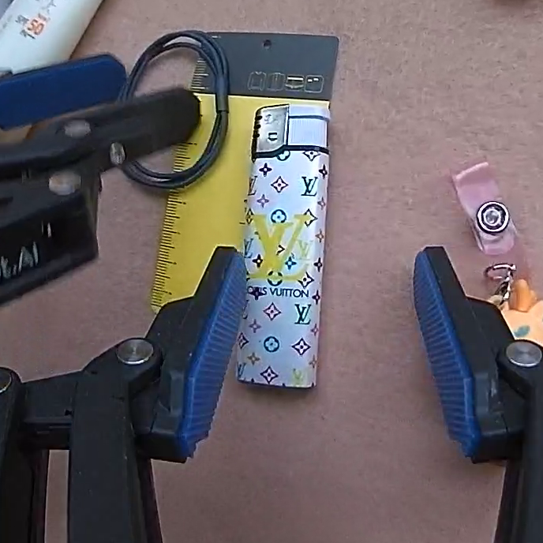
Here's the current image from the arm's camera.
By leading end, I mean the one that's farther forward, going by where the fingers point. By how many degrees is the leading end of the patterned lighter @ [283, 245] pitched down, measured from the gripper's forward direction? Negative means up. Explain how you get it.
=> Ends: upper [290, 102]; lower [280, 387]
Axis, lower to upper (right, down, forward): [0.04, -1.00, -0.02]
Fingers: [0.10, -0.52, 0.85]
Result: -60
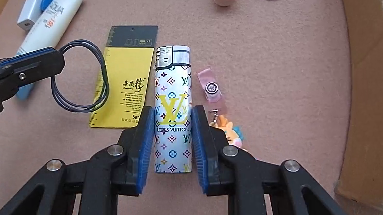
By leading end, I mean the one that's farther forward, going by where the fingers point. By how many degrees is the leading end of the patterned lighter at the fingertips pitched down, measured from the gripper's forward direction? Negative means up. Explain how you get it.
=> Ends: upper [172, 45]; lower [171, 173]
Axis, lower to upper (right, down, forward): [-0.01, -0.99, 0.14]
Fingers: [-0.09, -0.48, 0.87]
Result: -54
